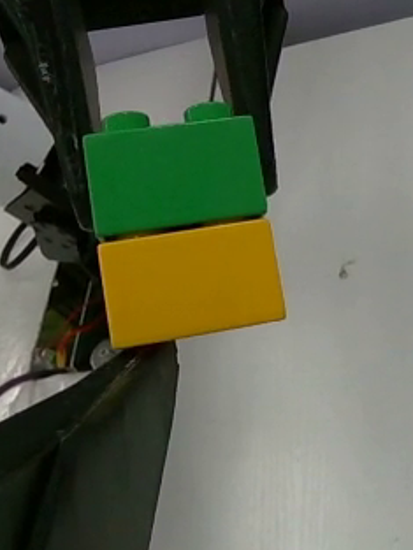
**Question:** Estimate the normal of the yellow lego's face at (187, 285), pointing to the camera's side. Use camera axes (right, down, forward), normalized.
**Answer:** (0.00, -0.06, -1.00)

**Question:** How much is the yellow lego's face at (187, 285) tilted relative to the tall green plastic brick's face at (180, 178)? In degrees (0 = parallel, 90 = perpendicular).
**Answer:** 2 deg

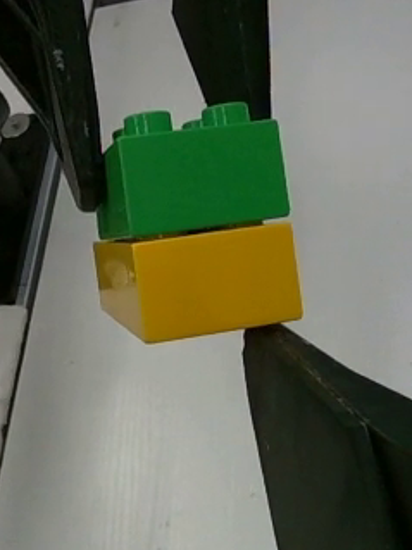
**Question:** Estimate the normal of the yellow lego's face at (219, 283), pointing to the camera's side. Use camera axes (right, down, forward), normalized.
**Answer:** (0.26, 0.09, -0.96)

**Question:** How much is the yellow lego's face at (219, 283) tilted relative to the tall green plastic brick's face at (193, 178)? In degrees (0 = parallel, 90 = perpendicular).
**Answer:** 4 deg

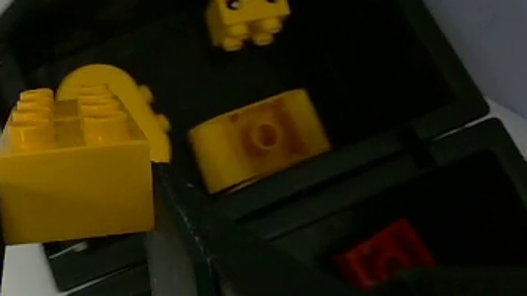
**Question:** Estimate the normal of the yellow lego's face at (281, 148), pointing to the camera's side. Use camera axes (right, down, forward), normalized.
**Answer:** (0.25, -0.23, -0.94)

